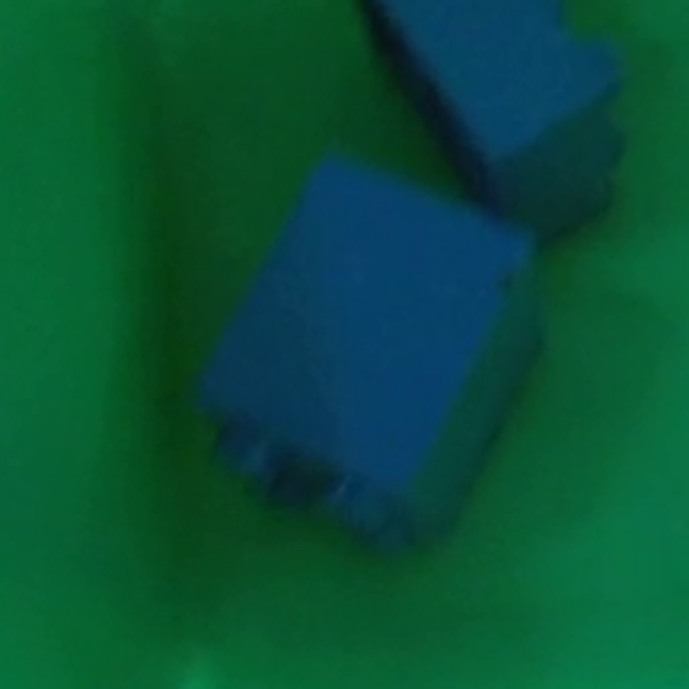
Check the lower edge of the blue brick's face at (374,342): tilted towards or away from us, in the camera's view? towards us
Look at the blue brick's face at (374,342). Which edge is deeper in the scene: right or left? the left edge
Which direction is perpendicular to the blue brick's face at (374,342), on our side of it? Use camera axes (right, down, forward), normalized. (-0.26, -0.35, -0.90)
